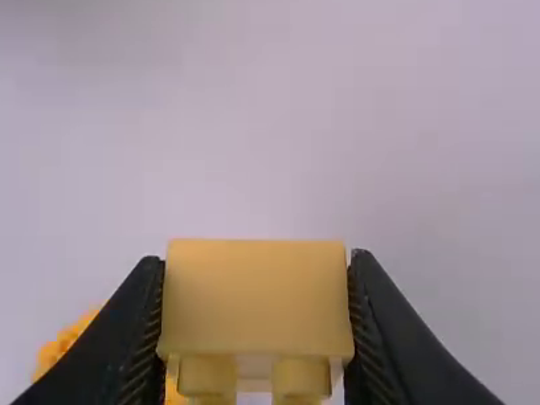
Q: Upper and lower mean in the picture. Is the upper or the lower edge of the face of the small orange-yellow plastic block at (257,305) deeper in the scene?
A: the upper edge
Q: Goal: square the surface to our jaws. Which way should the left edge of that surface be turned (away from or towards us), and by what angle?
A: turn it towards us by 3 degrees
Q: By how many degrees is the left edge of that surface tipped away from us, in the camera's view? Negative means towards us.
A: 3
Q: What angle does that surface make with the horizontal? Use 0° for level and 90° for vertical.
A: 22 degrees
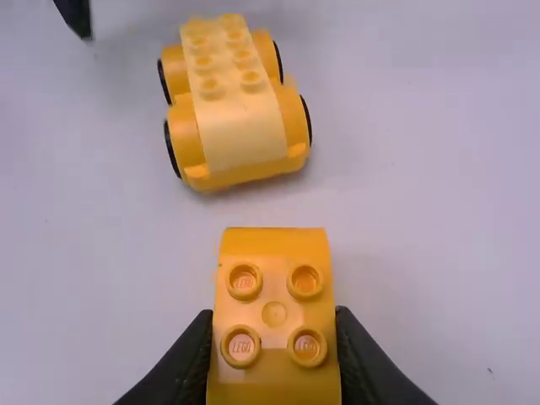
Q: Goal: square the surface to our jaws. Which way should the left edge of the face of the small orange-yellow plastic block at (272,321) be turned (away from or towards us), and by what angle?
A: turn it towards us by 1 degree
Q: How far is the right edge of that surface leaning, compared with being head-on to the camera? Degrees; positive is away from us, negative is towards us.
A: -2
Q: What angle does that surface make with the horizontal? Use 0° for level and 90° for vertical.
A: 8 degrees
